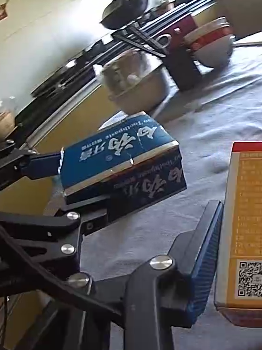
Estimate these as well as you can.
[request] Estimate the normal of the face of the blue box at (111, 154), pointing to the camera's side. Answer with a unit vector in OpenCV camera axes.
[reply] (-0.27, -0.65, -0.71)
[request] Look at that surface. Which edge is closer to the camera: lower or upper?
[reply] lower
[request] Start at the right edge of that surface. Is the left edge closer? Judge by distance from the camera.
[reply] no
